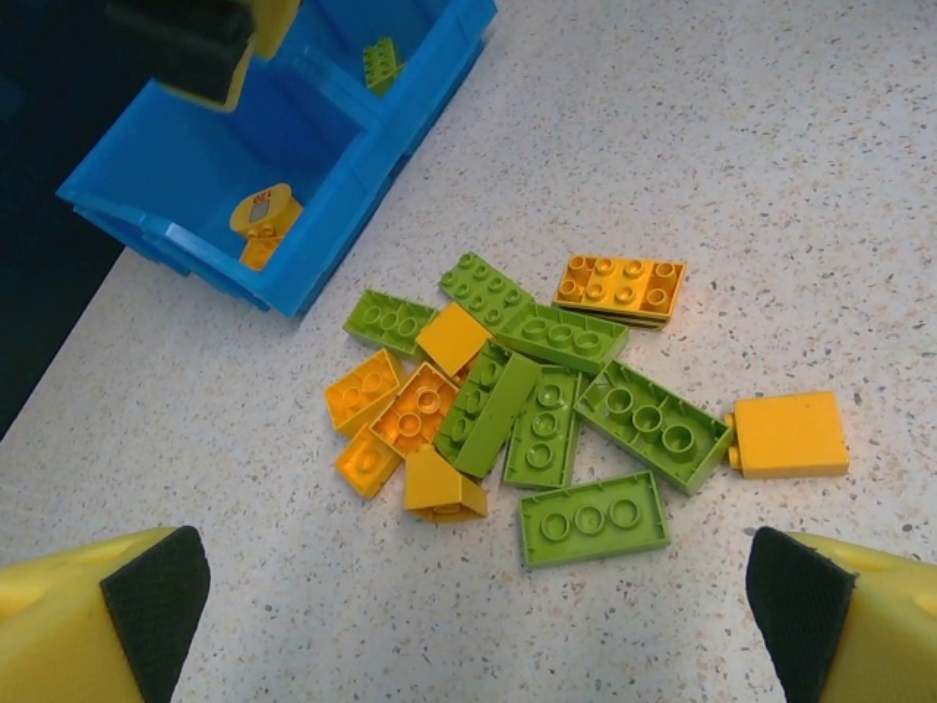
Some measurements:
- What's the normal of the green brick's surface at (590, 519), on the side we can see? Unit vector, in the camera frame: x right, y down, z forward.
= (-0.42, -0.45, -0.79)
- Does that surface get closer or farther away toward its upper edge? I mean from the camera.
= farther away
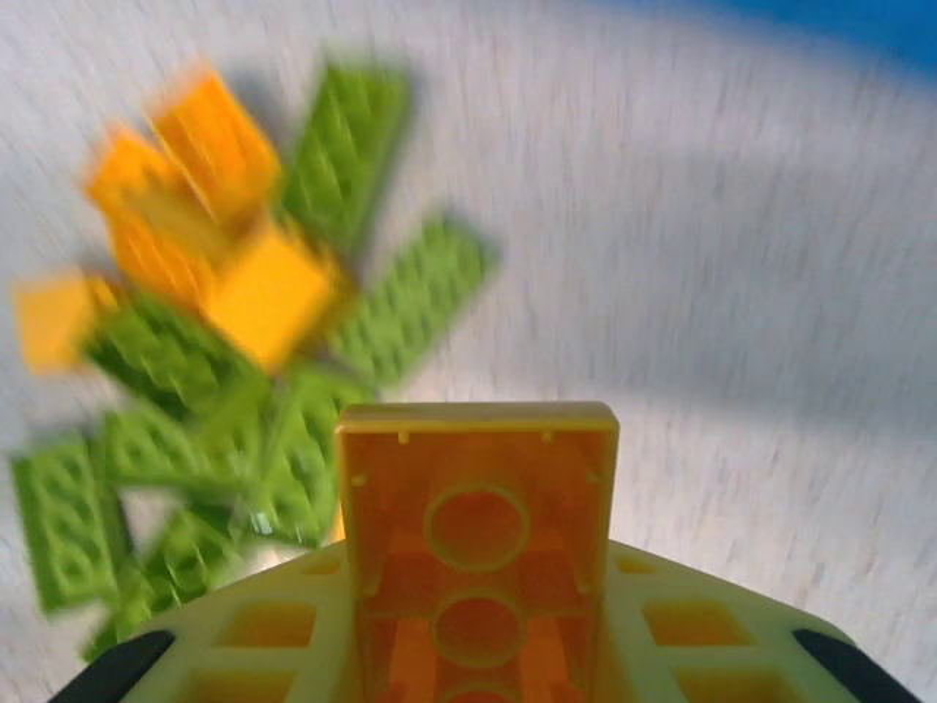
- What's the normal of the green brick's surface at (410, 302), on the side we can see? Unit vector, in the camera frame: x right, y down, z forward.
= (-0.08, -0.07, -0.99)
